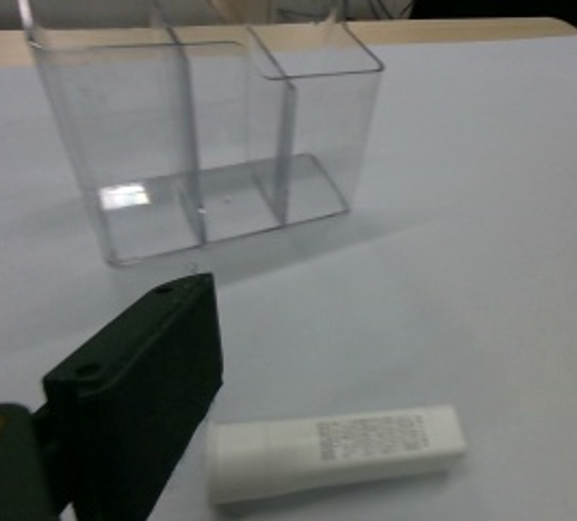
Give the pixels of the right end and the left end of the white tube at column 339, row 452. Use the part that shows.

column 464, row 437 and column 206, row 468

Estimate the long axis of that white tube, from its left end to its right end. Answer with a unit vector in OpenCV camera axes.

x=0.99, y=0.01, z=0.14

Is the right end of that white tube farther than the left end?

Yes

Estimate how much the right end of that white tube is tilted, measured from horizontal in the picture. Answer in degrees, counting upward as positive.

7

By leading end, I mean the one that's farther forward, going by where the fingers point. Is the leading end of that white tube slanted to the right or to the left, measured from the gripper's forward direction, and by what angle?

To the right by 72°

